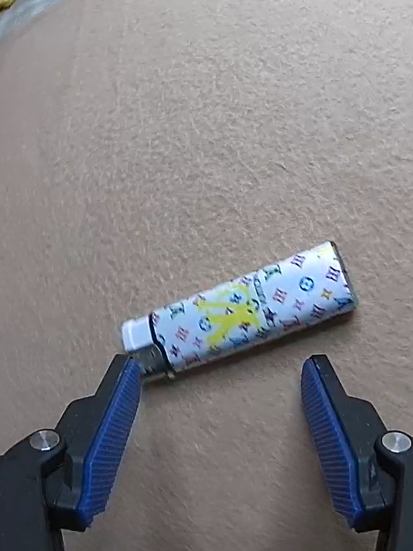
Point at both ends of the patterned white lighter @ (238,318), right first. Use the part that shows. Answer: (347,274) and (127,359)
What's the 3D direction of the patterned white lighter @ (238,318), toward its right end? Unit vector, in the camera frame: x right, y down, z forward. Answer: [0.87, -0.38, -0.32]
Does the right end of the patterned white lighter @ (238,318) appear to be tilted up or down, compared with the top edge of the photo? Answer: up
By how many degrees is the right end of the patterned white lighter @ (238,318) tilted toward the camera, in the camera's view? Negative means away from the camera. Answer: 19
